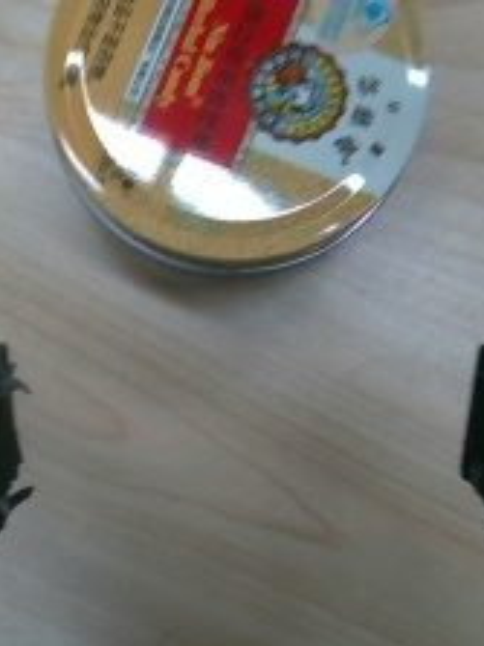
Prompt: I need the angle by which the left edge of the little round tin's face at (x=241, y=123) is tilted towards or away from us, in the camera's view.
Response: 3° towards.

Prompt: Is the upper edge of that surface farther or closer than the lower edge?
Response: Farther.

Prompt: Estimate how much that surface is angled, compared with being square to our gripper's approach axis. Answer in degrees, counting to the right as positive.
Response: -2

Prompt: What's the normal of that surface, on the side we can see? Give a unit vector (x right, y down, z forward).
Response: [0.06, -0.10, -0.99]

